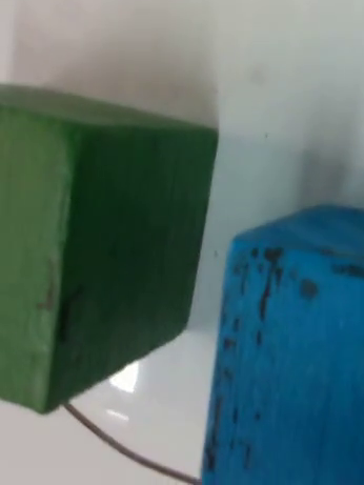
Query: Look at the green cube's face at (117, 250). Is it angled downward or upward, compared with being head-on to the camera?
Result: Down
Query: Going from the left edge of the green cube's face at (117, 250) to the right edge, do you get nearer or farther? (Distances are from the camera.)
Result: Farther
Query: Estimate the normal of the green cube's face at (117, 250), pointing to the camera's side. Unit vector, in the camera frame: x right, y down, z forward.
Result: x=0.86, y=0.22, z=-0.46
